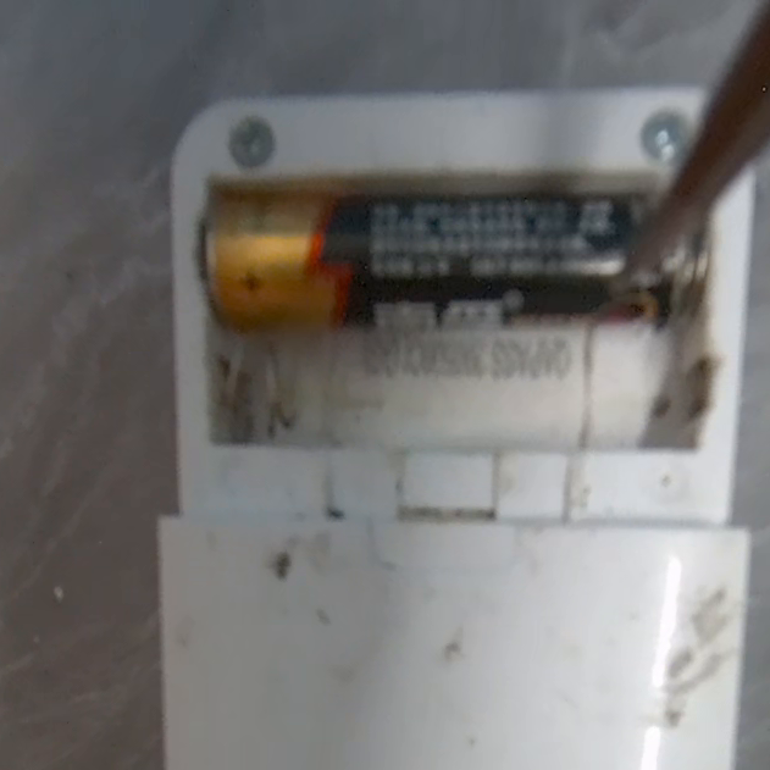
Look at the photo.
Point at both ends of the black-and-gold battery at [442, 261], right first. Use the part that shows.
[681, 256] and [203, 267]

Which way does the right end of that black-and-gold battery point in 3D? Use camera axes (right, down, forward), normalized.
[0.99, -0.02, -0.13]

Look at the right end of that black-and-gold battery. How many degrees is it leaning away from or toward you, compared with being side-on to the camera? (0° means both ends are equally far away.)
toward by 4 deg

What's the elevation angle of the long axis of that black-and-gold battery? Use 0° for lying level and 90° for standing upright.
17 deg

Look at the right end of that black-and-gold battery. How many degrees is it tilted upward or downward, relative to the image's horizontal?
up by 1 deg

